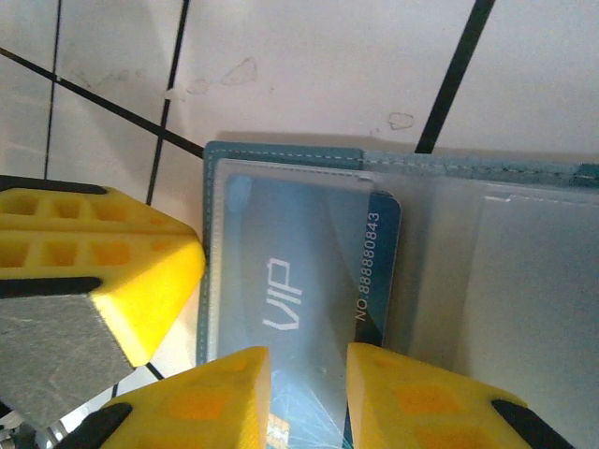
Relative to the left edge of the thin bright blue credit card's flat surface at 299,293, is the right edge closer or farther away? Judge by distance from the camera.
closer
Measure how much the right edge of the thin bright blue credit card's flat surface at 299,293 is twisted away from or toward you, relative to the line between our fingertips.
35° toward
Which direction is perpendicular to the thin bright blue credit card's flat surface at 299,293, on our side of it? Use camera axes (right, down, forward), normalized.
x=-0.59, y=0.07, z=-0.81
